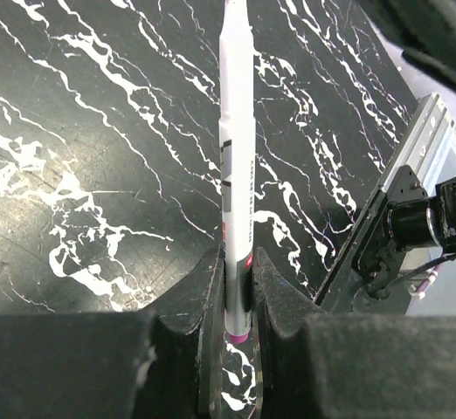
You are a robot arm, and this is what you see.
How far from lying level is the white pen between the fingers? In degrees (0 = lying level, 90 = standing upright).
36 deg
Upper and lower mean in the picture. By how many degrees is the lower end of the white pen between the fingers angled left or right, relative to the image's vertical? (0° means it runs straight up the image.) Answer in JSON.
{"direction": "none", "degrees": 0}
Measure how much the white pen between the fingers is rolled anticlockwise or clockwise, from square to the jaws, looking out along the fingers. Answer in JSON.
{"direction": "clockwise", "degrees": 1}
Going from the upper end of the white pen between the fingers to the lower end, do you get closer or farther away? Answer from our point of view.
Farther away
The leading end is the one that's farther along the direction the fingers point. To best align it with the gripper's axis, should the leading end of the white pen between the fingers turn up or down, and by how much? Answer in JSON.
{"turn": "down", "degrees": 74}
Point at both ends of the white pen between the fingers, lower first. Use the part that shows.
(x=237, y=342) and (x=237, y=0)
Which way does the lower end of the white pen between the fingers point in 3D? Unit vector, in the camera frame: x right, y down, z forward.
x=0.02, y=0.84, z=0.55
